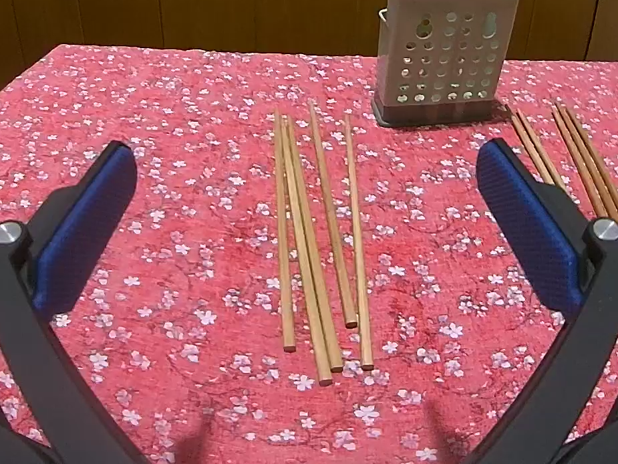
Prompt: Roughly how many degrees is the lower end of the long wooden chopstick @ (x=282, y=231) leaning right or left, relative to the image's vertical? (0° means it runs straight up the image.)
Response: 3° right

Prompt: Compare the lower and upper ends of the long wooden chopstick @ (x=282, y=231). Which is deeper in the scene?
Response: Upper

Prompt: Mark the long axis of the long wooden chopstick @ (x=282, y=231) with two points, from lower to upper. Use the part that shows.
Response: (x=289, y=351) and (x=277, y=109)

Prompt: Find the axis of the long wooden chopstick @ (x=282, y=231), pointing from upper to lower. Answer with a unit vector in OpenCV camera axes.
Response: (0.08, 0.75, -0.66)

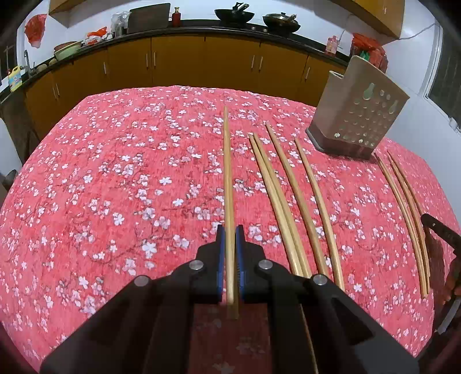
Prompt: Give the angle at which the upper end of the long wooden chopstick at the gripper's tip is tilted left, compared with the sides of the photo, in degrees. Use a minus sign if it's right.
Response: 2

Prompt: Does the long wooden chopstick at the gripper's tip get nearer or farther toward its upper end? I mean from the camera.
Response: Farther

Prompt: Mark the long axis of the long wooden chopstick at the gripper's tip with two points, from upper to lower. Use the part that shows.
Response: (x=225, y=106) and (x=233, y=319)

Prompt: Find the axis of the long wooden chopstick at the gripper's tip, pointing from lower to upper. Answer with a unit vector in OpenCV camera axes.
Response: (-0.03, -0.75, 0.66)

